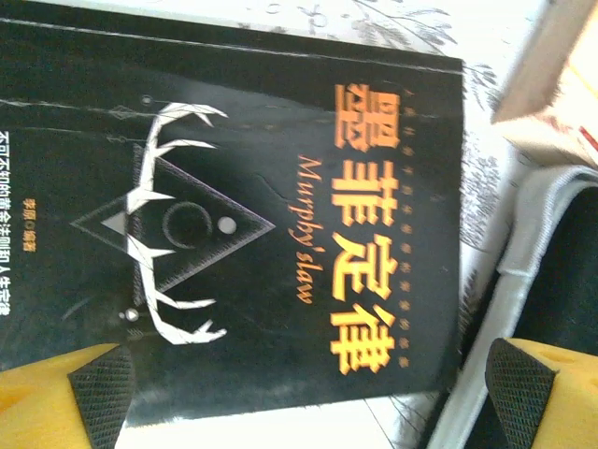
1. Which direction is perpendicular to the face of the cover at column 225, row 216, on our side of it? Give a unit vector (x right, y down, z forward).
(0.24, 0.03, -0.97)
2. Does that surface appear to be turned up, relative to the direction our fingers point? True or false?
True.
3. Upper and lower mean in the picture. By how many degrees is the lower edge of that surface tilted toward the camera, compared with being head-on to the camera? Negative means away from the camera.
-1
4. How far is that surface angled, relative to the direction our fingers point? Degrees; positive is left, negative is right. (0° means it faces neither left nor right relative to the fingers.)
-16
